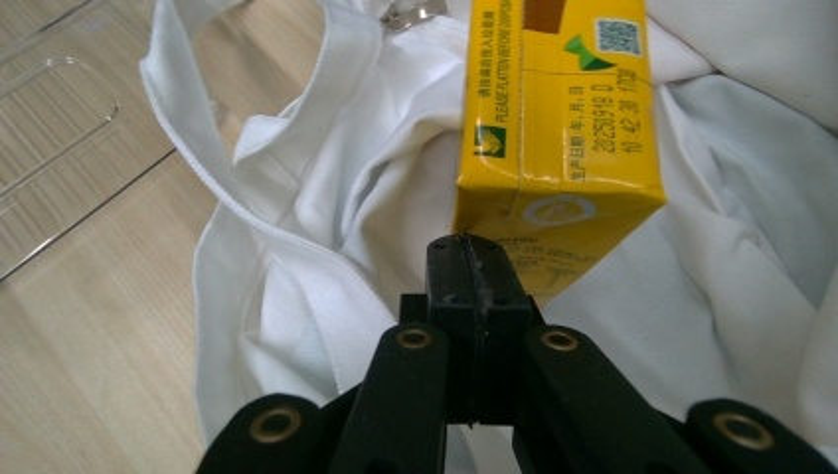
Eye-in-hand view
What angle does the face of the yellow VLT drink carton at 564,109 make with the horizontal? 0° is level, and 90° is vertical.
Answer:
1°
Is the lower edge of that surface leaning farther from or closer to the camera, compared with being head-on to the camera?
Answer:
closer
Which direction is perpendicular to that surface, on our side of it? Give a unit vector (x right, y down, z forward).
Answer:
x=-0.05, y=-0.34, z=-0.94
